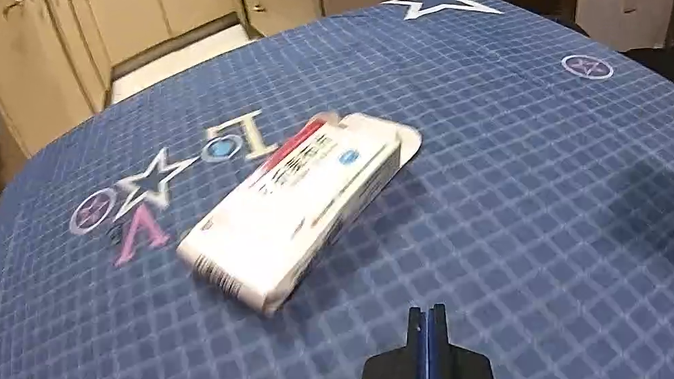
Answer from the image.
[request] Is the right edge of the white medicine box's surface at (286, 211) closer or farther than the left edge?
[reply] closer
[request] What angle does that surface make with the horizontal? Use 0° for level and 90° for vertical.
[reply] 5 deg
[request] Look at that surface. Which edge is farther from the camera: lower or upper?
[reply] upper
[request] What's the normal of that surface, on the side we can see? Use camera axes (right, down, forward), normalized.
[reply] [-0.21, -0.66, -0.72]
